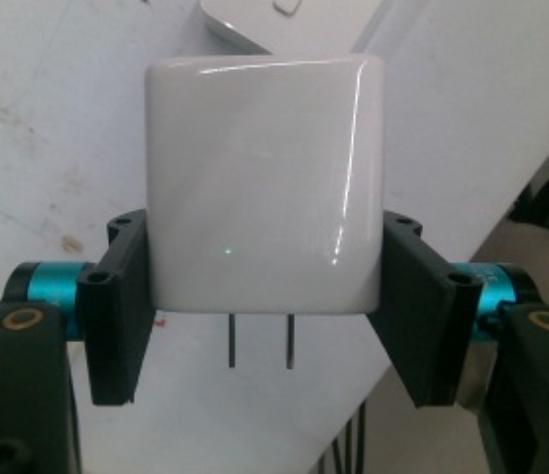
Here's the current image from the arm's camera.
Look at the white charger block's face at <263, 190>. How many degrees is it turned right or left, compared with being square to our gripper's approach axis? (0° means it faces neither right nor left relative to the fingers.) 3 degrees left
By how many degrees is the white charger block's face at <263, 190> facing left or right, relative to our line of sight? 2 degrees right
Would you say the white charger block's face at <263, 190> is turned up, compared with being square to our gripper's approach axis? Yes
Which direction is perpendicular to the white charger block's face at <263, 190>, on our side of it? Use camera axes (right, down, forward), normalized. x=0.06, y=0.12, z=-0.99
